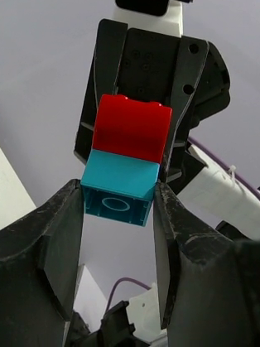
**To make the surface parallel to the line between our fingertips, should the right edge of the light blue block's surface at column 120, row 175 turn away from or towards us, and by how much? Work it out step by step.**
Normal (right, down, forward): (0.08, -0.51, -0.86)
Line between the fingertips: (1.00, 0.00, -0.01)
Result: Turn it 5° towards us.

